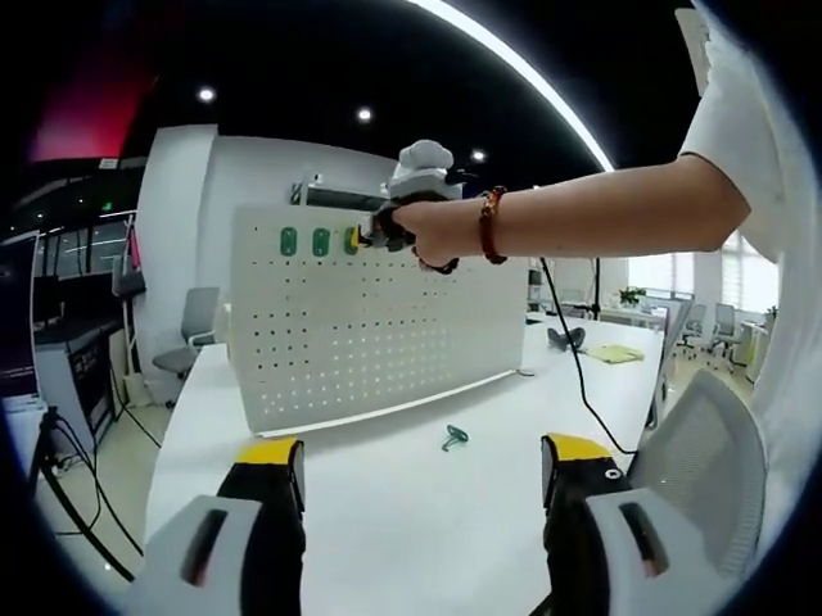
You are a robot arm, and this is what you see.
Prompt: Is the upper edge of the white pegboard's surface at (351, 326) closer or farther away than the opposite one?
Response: Closer.

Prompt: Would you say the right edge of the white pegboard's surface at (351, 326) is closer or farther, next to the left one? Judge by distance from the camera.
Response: Farther.

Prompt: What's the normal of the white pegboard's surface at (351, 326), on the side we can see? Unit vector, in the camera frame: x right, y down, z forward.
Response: x=0.56, y=0.11, z=-0.82

